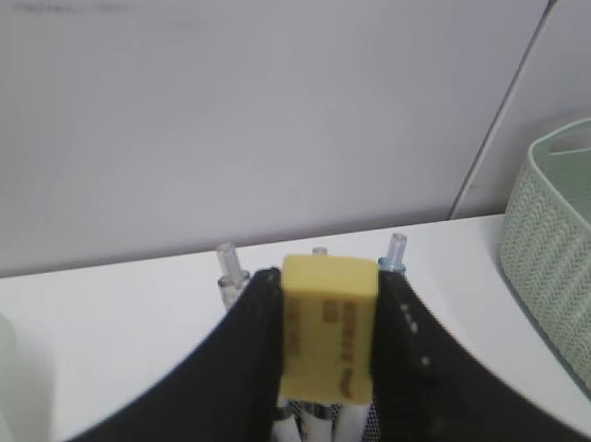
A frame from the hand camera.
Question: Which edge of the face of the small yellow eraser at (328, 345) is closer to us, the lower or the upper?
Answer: upper

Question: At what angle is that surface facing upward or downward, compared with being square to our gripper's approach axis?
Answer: 3° down

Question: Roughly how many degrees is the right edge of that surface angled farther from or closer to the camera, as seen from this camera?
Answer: 0°

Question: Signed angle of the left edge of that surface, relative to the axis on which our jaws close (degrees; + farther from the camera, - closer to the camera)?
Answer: 1

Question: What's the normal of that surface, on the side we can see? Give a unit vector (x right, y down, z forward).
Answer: x=-0.06, y=0.49, z=-0.87

